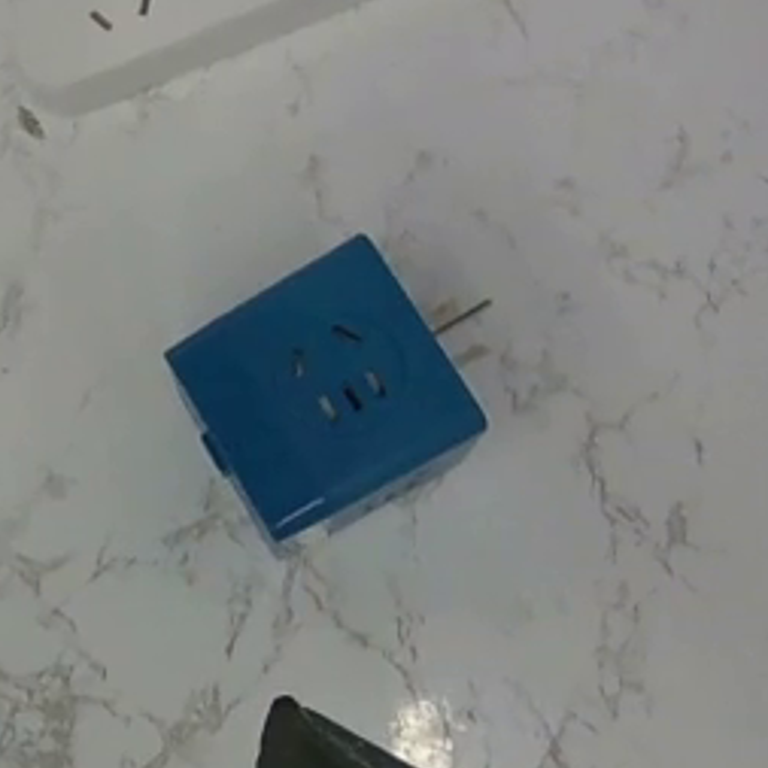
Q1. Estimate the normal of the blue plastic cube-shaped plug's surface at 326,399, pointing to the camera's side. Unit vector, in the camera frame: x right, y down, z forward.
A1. x=0.06, y=-0.20, z=-0.98

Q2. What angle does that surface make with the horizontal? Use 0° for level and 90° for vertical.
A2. 1°

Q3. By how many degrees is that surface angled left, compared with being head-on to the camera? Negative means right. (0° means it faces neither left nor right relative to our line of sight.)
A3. -1

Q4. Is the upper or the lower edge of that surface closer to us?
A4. the lower edge

